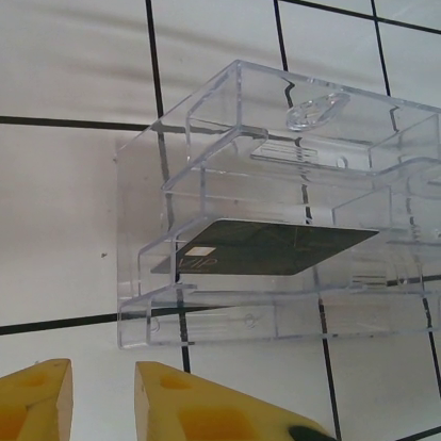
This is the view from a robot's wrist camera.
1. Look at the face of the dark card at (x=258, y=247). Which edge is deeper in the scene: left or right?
The right edge.
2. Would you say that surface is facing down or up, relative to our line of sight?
Down.
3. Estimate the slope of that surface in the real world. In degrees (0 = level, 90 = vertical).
72 deg.
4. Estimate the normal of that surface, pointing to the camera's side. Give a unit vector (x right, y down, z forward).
[0.23, 0.89, -0.40]
